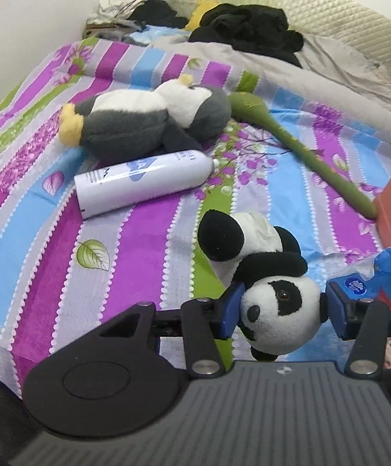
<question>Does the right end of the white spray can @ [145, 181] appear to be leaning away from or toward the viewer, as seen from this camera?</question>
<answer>away from the viewer</answer>
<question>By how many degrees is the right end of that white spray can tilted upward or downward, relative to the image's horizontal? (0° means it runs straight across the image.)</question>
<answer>16° upward</answer>
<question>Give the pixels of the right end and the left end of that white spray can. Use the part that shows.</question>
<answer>[214, 163] and [78, 201]</answer>
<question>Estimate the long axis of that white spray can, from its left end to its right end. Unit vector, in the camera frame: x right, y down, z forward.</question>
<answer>[0.86, -0.33, 0.40]</answer>
